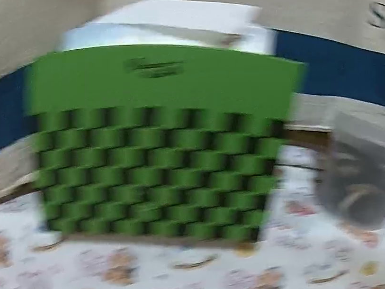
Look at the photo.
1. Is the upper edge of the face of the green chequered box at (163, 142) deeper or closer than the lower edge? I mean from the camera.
closer
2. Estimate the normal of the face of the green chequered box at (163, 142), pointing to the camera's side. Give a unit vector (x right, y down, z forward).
[-0.04, 0.25, -0.97]
